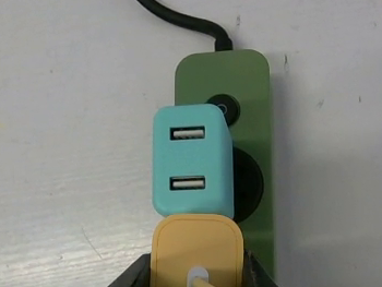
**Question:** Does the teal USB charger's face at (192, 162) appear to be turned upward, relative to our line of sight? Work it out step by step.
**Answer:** Normal (right, down, forward): x=-0.20, y=-0.31, z=-0.93
Result: yes

